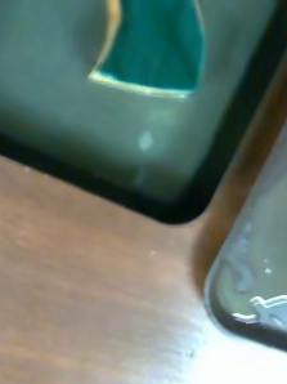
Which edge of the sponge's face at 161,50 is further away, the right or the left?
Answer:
right
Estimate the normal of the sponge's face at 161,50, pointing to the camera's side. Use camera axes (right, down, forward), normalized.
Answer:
[0.19, 0.14, -0.97]
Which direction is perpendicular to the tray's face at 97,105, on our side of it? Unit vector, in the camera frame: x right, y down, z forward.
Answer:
[0.13, 0.20, -0.97]
